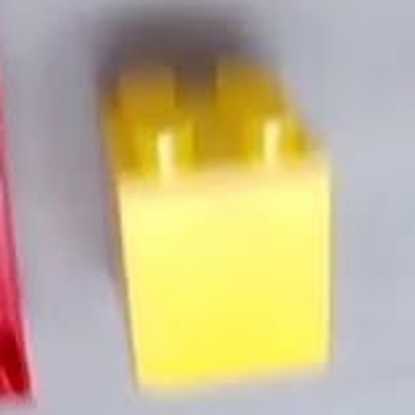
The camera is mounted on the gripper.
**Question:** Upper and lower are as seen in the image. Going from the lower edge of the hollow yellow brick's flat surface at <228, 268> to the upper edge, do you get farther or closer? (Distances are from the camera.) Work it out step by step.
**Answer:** Normal (right, down, forward): [0.19, 0.47, -0.86]
Result: closer

